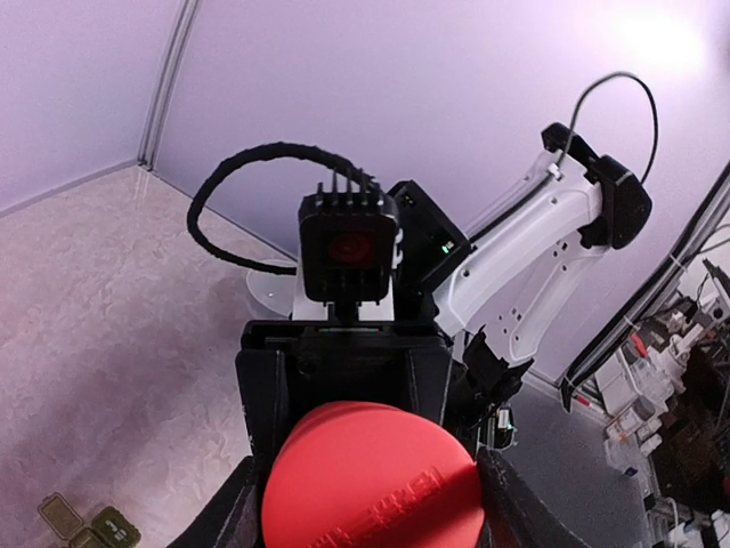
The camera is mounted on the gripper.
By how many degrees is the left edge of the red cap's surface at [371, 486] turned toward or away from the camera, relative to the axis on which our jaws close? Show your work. Normal (right, down, forward): [0.12, -0.37, -0.92]
Line between the fingertips: [1.00, -0.02, -0.01]
Result: 8° toward
